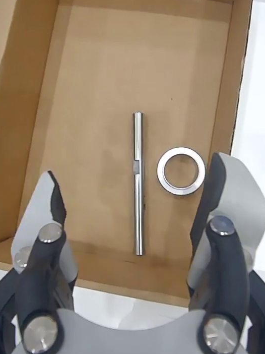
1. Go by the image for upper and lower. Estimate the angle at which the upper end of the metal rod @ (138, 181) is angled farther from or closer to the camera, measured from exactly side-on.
Closer to the camera by 1 degree
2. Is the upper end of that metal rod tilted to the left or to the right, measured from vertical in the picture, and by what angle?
To the left by 1 degree
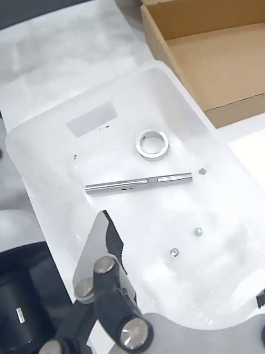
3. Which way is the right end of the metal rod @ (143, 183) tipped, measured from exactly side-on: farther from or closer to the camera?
Closer to the camera
